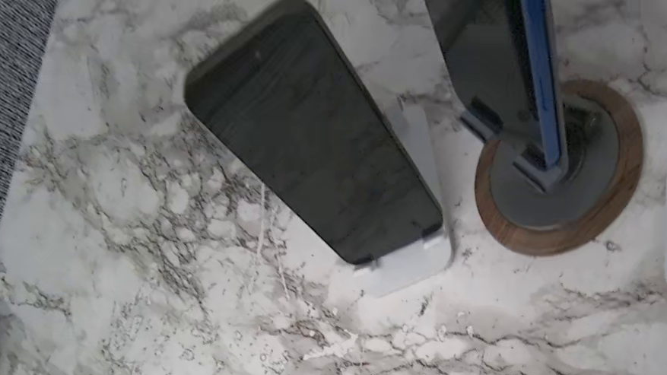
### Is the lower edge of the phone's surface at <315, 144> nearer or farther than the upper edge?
Farther

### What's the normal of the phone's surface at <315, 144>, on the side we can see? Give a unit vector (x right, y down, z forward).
x=0.05, y=0.72, z=-0.69

